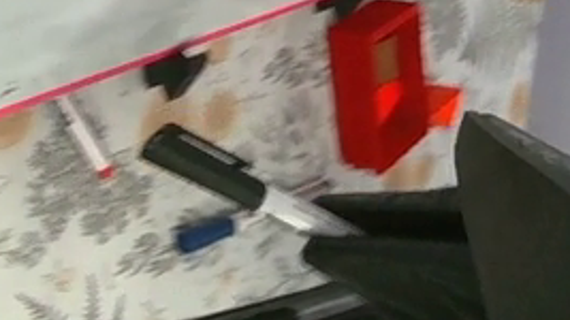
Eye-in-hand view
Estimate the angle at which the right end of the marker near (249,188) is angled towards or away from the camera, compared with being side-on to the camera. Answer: away from the camera by 17 degrees
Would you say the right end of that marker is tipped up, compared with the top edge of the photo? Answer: no
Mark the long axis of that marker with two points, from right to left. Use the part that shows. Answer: (353,243) and (148,135)
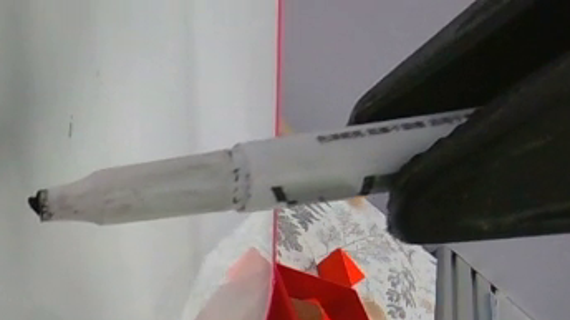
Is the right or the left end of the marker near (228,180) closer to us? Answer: the left end
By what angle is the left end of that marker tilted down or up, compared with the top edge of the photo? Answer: down by 8 degrees
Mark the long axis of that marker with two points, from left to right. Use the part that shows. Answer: (29,210) and (470,144)
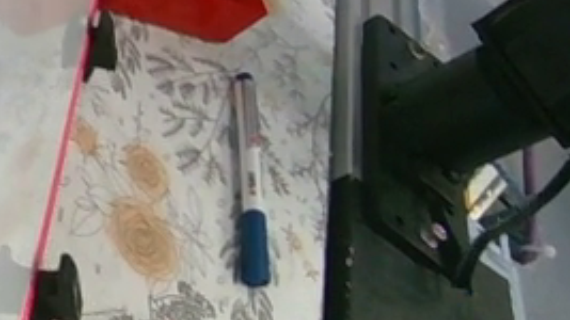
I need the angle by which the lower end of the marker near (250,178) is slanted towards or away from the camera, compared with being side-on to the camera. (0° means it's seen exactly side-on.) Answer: towards the camera by 41 degrees
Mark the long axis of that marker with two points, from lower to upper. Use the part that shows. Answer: (255,286) and (244,73)
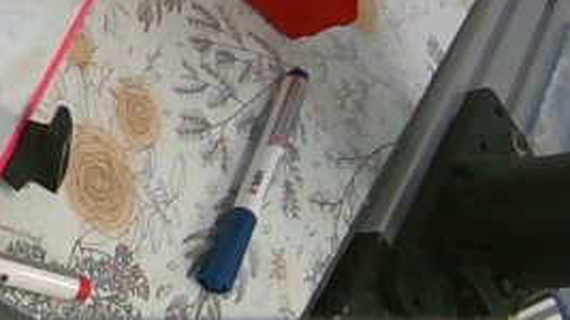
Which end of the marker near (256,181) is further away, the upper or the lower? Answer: the upper end
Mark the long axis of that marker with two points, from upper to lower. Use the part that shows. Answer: (302,69) and (211,291)
